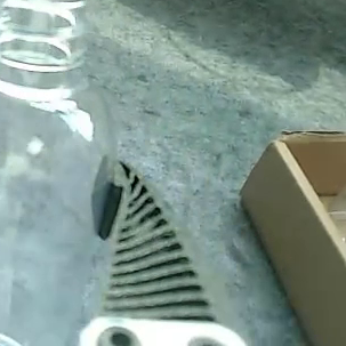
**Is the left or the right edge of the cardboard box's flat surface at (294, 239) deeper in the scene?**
The left edge.

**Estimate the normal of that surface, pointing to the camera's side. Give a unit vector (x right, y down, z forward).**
x=-0.91, y=0.03, z=-0.42

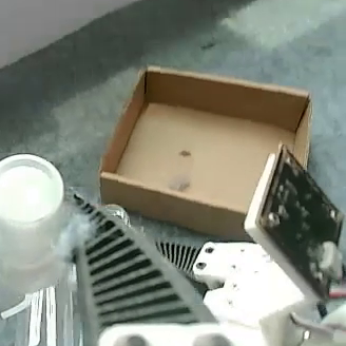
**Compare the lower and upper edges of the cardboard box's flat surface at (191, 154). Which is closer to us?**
The lower edge.

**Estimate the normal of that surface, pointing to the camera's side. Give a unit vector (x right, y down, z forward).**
x=0.09, y=-0.62, z=-0.78

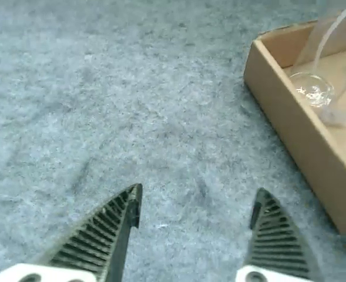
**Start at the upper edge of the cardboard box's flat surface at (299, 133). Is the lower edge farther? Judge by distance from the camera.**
Yes.

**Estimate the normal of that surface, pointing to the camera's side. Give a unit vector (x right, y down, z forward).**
x=-0.94, y=0.30, z=-0.14

